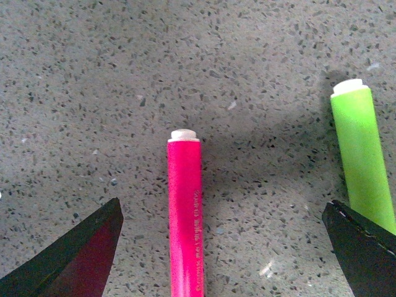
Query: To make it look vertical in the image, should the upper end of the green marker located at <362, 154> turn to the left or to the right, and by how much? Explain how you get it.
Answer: Ends: upper <350, 79>; lower <375, 234>
Result: turn it right by 9 deg
